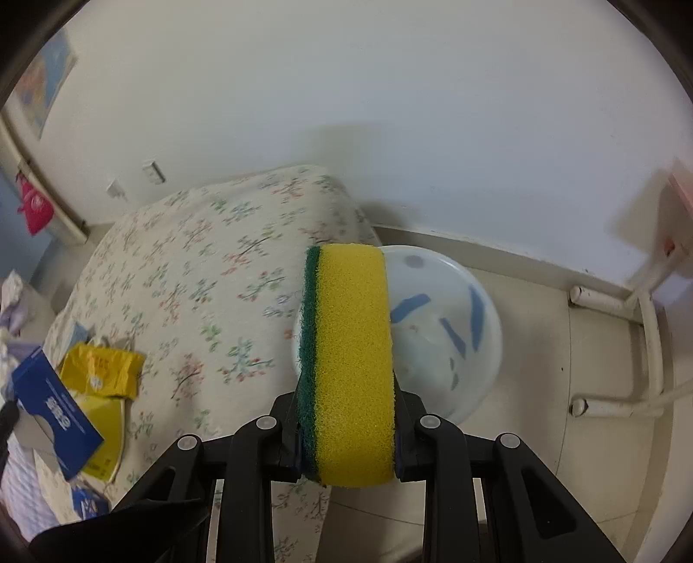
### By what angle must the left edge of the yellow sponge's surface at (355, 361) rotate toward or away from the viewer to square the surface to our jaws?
Turn it away from the viewer by 4 deg.

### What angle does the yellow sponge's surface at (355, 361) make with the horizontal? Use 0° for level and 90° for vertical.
15 deg.

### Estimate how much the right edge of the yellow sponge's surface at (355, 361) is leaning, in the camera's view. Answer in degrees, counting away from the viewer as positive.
6

